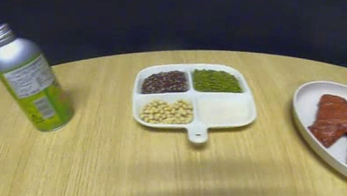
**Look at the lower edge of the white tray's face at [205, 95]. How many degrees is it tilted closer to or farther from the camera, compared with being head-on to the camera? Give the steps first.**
Normal (right, down, forward): (-0.08, -0.80, -0.60)
Result: 54° closer

